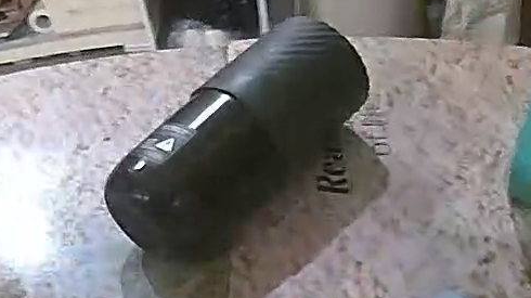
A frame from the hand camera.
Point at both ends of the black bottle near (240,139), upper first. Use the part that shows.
(345,36) and (138,246)

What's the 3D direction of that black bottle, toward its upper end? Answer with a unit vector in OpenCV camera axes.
x=0.60, y=-0.65, z=0.47

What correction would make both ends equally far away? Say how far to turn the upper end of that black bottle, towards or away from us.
turn it towards us by 29°

